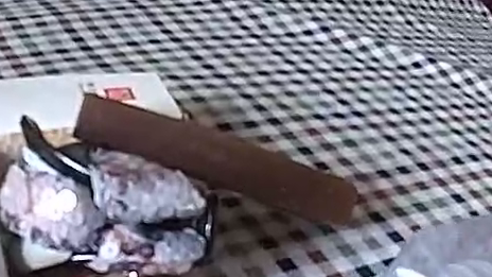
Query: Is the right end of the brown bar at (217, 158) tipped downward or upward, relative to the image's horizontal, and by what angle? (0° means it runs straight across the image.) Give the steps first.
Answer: Ends: right (353, 211); left (79, 111)
Result: 20 degrees downward.
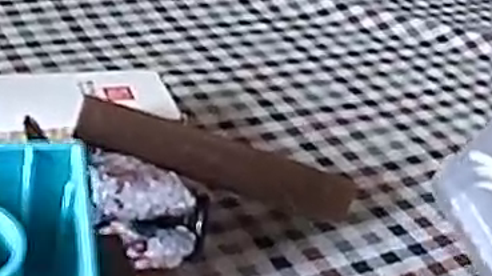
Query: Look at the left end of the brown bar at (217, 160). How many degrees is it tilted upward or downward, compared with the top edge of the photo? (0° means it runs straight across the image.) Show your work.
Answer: Ends: left (79, 114); right (355, 206)
Result: 18 degrees upward.
